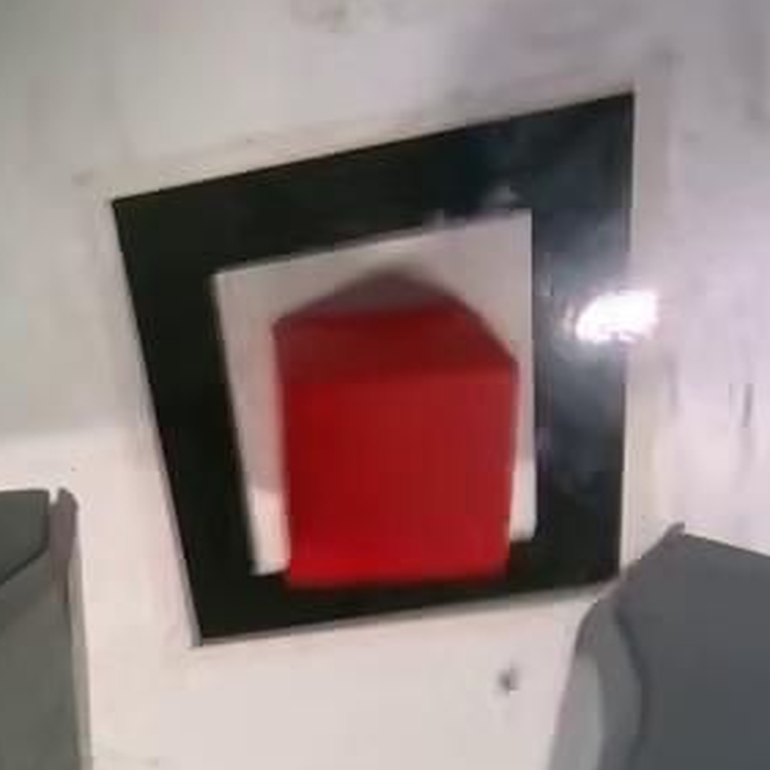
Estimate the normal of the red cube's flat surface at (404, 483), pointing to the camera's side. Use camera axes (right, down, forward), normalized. [0.09, 0.27, -0.96]
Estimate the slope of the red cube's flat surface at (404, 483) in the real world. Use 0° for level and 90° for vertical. 5 degrees
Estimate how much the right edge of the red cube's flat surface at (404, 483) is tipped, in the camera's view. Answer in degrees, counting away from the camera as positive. 6
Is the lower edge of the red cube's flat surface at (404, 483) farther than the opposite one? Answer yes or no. Yes
